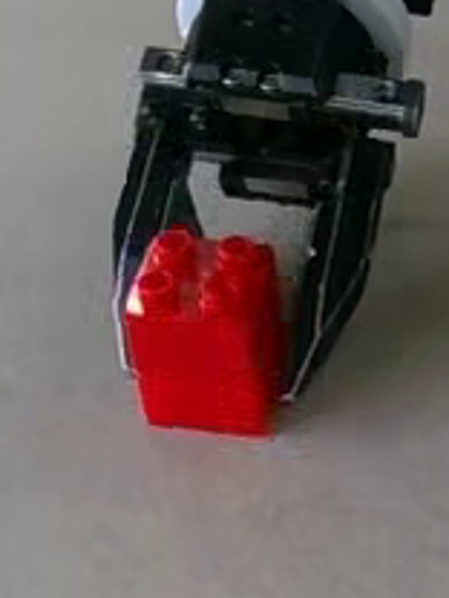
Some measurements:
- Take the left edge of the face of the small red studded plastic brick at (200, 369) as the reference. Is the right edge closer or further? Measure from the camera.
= closer
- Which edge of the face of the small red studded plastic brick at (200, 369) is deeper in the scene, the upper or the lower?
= lower
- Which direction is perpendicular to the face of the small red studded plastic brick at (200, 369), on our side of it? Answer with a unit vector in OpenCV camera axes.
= [-0.25, 0.55, -0.80]
